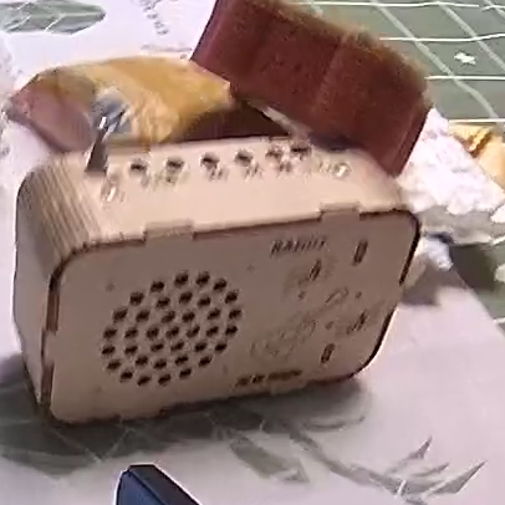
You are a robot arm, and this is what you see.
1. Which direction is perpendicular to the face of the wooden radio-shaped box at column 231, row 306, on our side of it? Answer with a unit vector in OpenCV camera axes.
[0.40, 0.60, -0.69]
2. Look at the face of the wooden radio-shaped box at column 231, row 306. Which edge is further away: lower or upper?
lower
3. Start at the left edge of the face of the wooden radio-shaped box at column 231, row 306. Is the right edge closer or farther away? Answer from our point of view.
farther away
